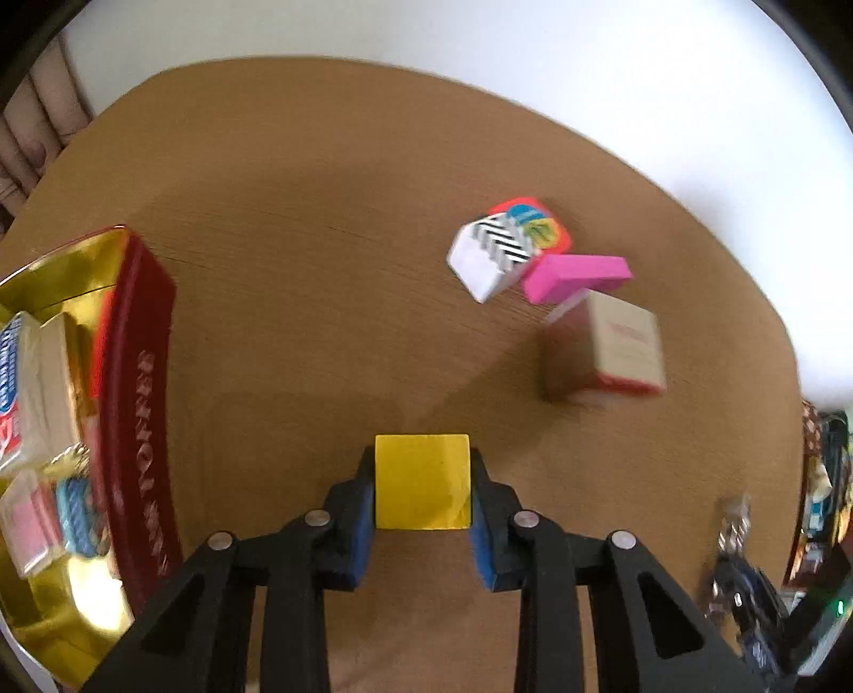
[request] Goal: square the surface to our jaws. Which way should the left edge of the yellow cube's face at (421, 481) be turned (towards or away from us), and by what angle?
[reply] turn it towards us by 1°
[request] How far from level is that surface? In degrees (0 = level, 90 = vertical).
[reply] 12°
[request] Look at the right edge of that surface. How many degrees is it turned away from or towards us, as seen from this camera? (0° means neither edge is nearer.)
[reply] away from us by 1°
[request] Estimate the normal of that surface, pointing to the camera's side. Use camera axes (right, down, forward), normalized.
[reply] (0.03, -0.37, -0.93)
